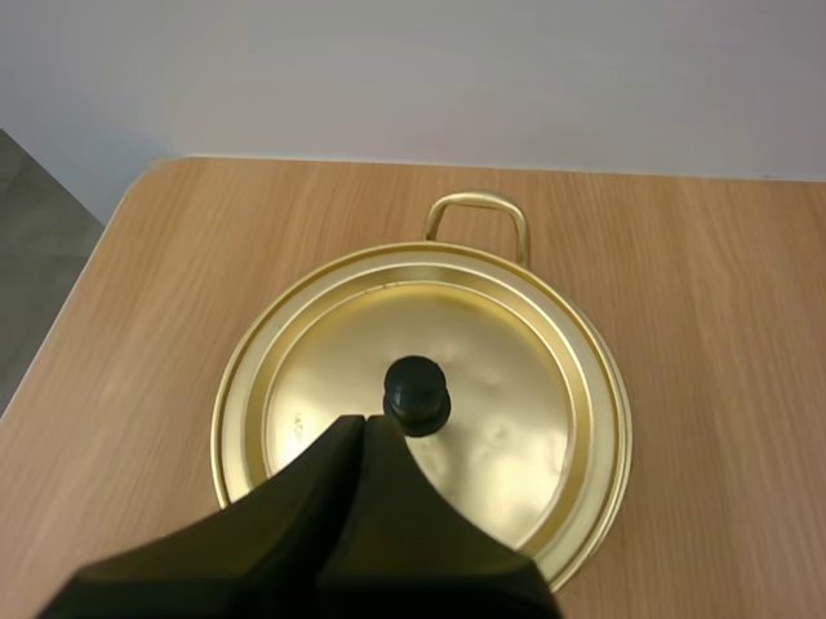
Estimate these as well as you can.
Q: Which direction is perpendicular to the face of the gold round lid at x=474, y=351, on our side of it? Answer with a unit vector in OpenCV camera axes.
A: (-0.03, -0.50, -0.86)
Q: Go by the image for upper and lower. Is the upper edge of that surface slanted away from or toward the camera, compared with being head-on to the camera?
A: Away from the camera.
